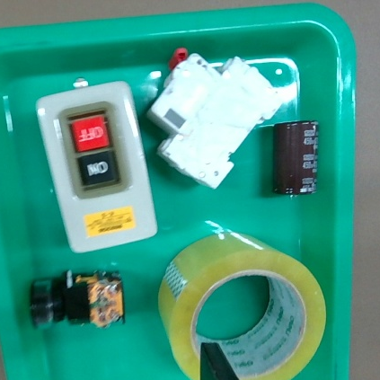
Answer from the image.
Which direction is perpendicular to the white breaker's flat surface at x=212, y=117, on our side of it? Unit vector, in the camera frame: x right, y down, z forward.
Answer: [0.24, 0.10, -0.96]
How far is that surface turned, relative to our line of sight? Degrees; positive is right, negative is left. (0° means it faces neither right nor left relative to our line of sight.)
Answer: 17
